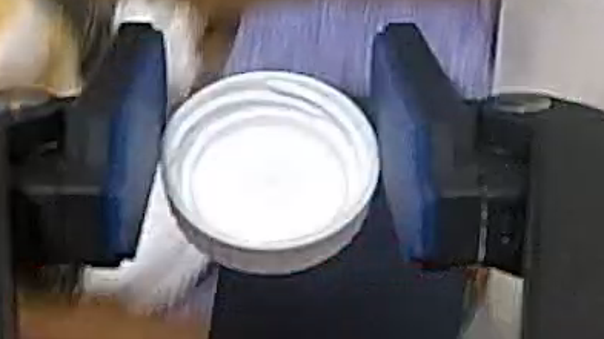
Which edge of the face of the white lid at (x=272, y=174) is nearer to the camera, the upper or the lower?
lower
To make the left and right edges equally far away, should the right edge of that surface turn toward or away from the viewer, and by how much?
turn it 1° toward the viewer
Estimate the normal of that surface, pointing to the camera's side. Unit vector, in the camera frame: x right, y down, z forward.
x=0.04, y=-0.34, z=-0.94
